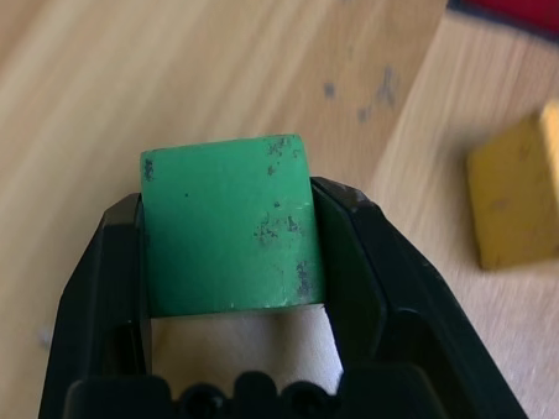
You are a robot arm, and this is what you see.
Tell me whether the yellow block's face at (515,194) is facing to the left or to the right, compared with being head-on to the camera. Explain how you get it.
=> Normal (right, down, forward): [-0.99, -0.04, -0.13]
Result: Left.
